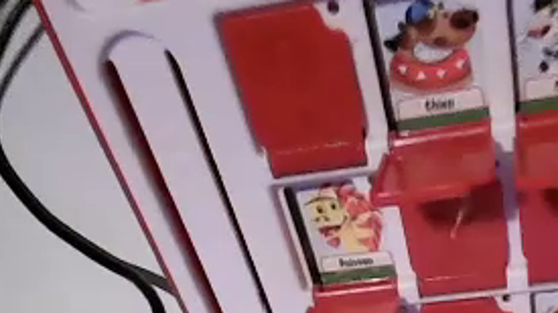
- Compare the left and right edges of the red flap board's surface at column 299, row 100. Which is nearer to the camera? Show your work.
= Normal (right, down, forward): x=-0.21, y=0.33, z=-0.92
Result: The right edge
